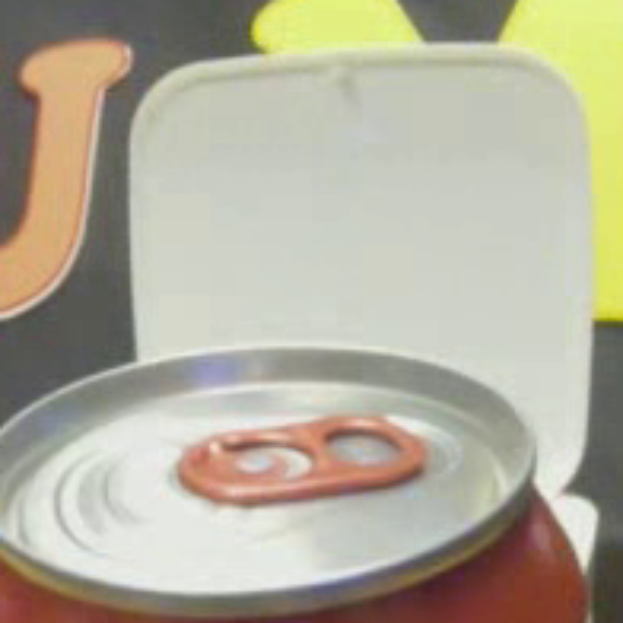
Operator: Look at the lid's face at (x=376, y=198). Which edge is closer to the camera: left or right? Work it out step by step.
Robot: Normal (right, down, forward): (-0.37, 0.08, -0.93)
Result: right
